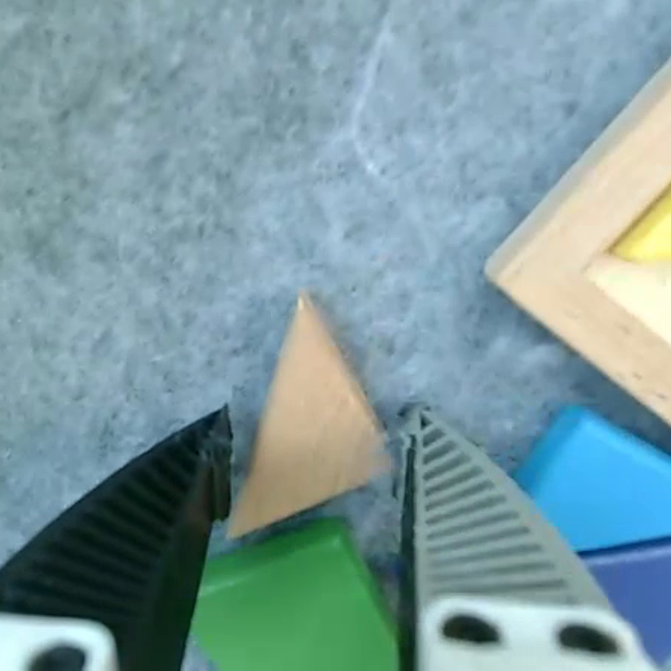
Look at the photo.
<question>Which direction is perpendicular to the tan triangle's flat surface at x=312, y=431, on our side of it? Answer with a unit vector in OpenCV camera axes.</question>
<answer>[-0.06, 0.32, -0.95]</answer>
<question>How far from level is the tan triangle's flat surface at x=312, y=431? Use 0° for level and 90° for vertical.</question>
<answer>6 degrees</answer>
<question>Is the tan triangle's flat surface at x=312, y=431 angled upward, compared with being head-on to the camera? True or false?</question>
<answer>False</answer>
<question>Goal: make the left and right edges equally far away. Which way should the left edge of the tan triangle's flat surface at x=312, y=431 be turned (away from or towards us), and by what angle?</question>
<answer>Turn it 6 degrees towards us</answer>
